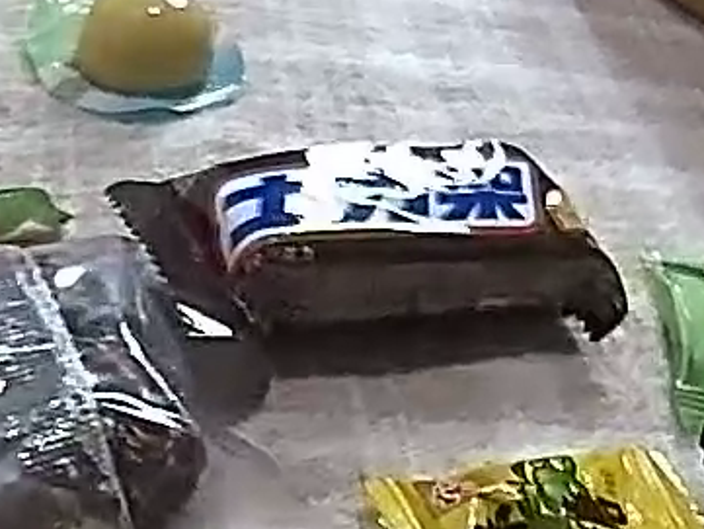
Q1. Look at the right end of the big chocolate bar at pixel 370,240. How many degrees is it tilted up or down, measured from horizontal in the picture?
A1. up by 2 deg

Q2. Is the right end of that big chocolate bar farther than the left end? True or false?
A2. true

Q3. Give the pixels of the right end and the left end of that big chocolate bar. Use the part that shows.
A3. 629,237 and 110,254

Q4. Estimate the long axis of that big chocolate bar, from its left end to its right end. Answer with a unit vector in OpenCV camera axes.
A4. x=0.94, y=-0.05, z=0.33

